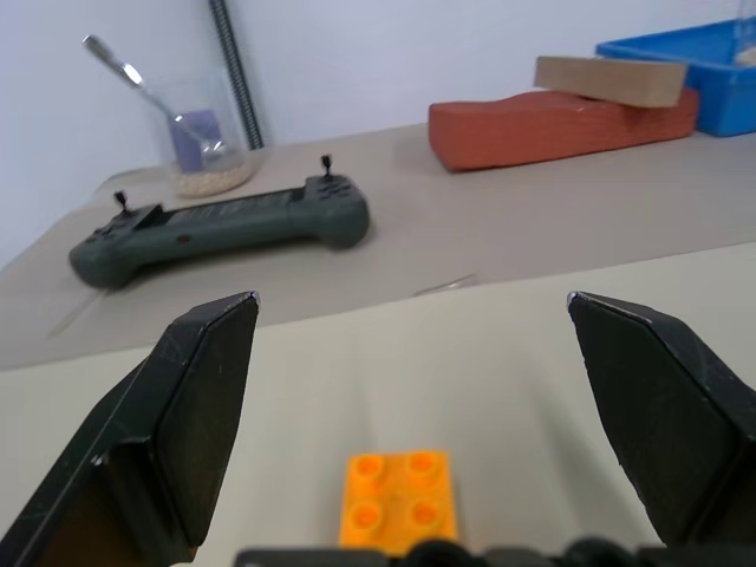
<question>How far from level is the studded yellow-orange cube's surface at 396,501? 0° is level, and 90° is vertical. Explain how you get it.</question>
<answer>Normal (right, down, forward): [-0.25, -0.63, -0.73]
Up: [-0.17, -0.84, -0.51]
Result: 18°</answer>
